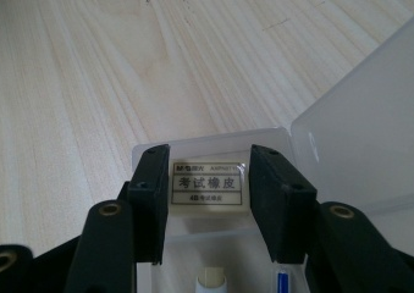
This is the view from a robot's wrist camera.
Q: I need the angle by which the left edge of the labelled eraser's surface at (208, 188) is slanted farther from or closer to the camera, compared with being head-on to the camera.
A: 2 degrees closer
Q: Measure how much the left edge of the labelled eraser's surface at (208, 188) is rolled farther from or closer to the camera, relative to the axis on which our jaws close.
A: 3 degrees farther
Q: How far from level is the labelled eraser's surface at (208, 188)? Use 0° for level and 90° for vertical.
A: 7 degrees
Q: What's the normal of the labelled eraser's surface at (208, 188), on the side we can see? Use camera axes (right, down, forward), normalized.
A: x=0.04, y=-0.28, z=-0.96
